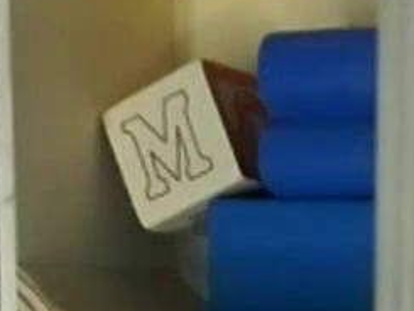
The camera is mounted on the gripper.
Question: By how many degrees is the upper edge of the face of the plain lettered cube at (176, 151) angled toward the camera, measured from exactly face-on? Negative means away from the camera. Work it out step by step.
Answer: Normal (right, down, forward): x=-0.55, y=-0.10, z=-0.83
Result: -7

